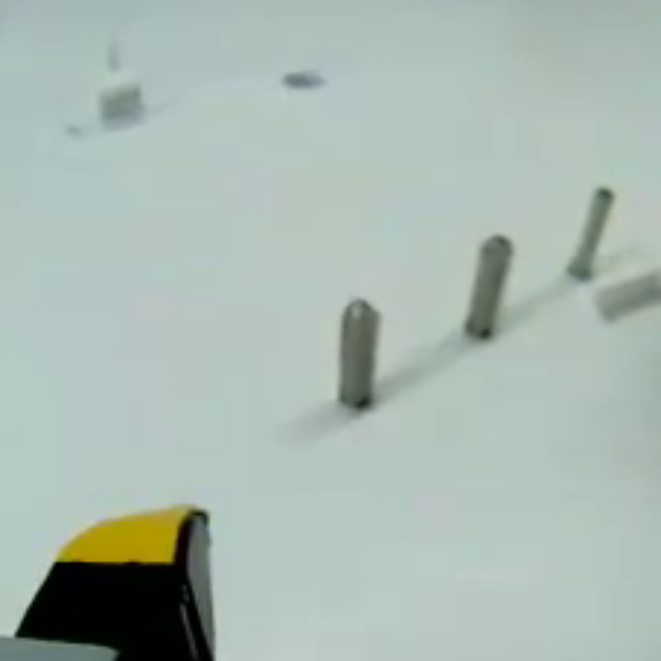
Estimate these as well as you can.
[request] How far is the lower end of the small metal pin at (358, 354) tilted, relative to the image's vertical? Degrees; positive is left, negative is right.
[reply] 4
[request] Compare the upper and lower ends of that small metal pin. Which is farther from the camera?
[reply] the lower end
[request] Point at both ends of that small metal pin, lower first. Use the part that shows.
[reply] (355, 408) and (362, 301)
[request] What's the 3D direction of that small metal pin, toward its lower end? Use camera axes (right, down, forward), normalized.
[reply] x=-0.03, y=0.72, z=0.70
